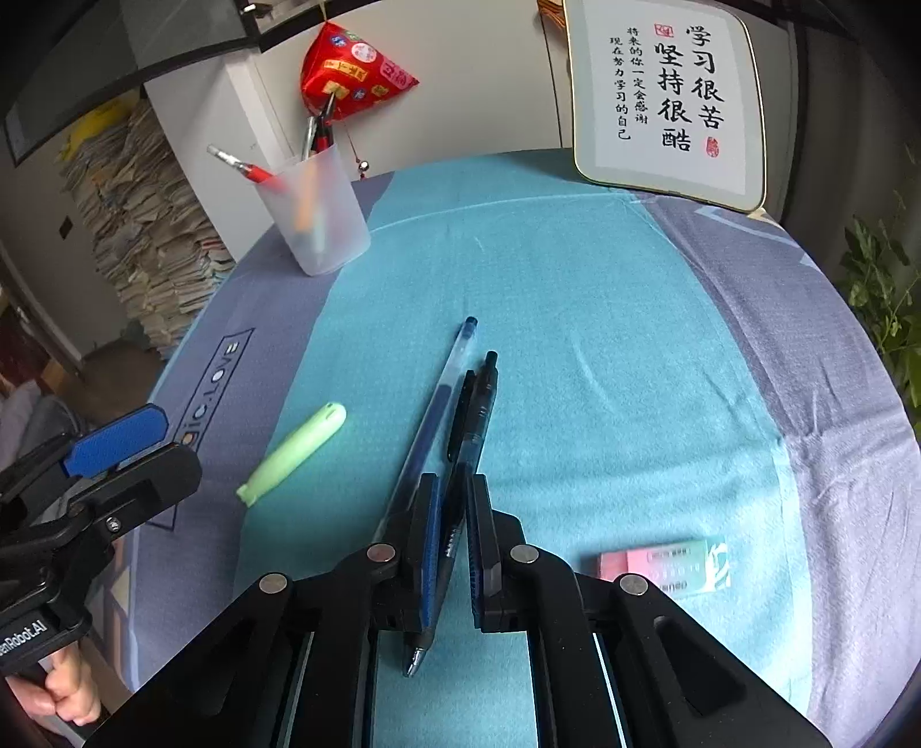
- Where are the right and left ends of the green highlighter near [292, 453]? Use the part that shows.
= [343, 406] and [242, 500]
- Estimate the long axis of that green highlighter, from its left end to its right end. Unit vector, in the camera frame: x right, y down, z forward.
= (0.69, -0.63, 0.35)
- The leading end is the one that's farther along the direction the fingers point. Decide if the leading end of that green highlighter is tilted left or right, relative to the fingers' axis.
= Right.
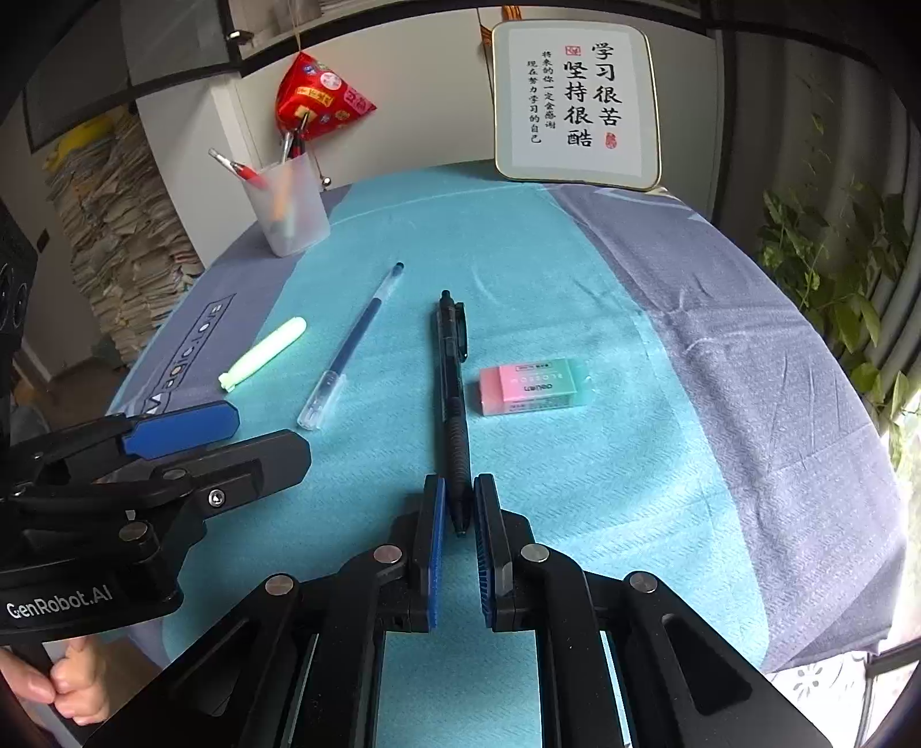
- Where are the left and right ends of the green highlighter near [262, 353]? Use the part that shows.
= [221, 387] and [305, 320]
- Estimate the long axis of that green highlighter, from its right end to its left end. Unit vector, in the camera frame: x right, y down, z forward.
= (-0.63, 0.60, -0.49)
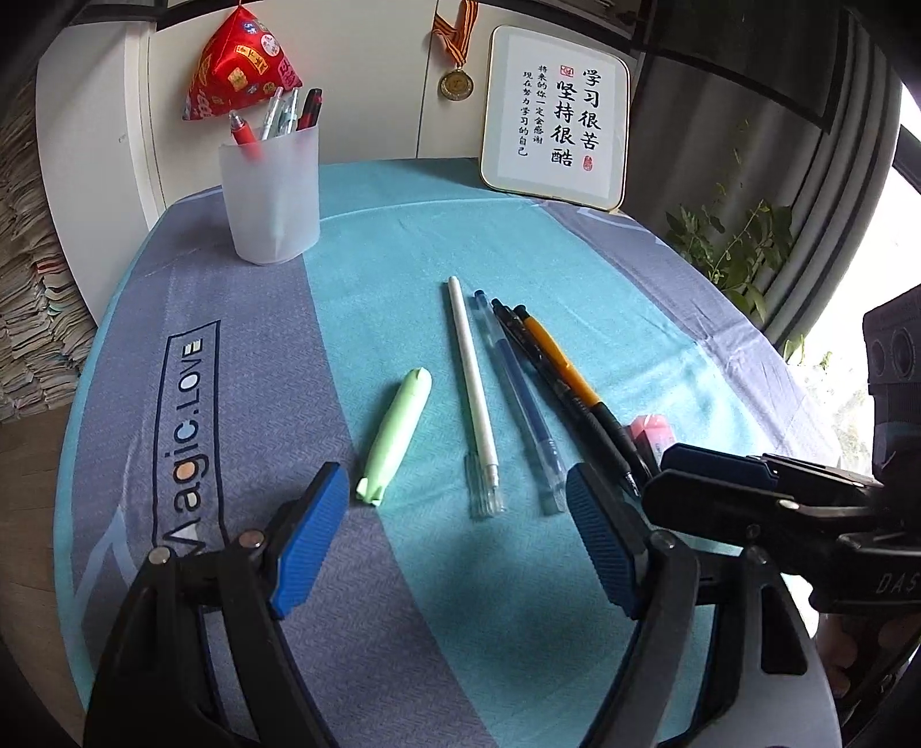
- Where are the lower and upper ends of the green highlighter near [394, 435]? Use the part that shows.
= [366, 502] and [423, 367]
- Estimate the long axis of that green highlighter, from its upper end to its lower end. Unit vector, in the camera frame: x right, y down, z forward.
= (-0.24, 0.71, -0.66)
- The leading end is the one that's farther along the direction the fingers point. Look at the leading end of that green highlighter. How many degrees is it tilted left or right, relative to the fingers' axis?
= 16° right.
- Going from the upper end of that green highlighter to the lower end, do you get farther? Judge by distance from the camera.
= No.
